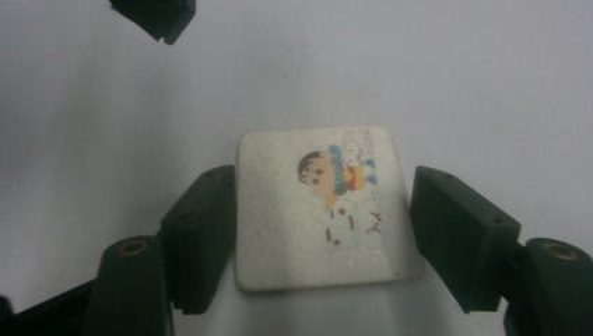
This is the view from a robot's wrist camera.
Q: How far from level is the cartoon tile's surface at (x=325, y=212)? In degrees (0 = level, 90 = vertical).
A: 4 degrees
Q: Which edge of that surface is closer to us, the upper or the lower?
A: the lower edge
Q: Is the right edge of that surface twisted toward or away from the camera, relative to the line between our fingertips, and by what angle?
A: 0 degrees
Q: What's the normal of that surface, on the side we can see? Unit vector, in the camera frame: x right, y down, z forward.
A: (0.00, -0.38, -0.92)
